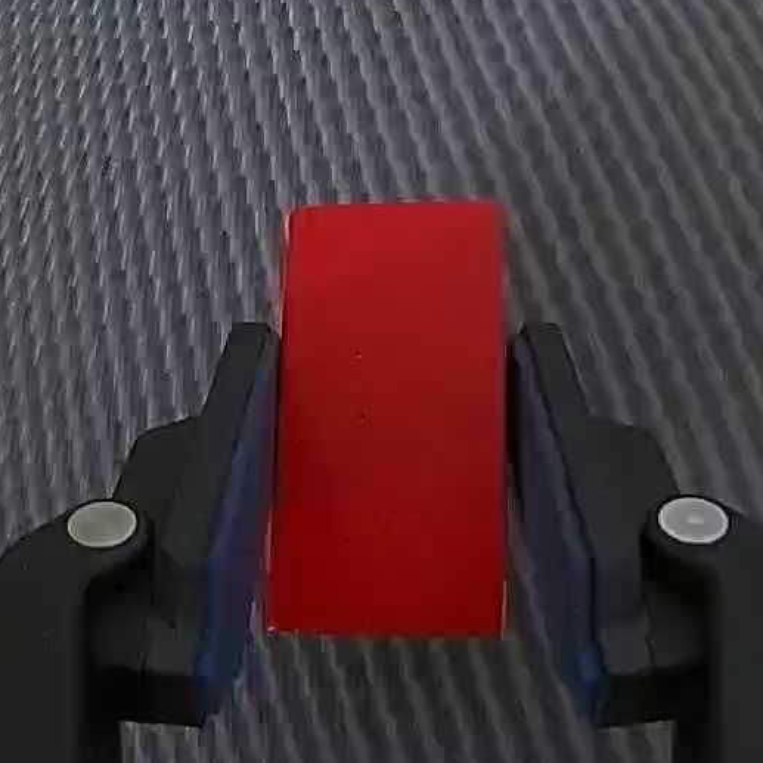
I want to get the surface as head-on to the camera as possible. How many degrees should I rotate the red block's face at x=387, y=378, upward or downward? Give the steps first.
Normal (right, down, forward): x=-0.08, y=-0.17, z=-0.98
Result: Turn it down by 10°
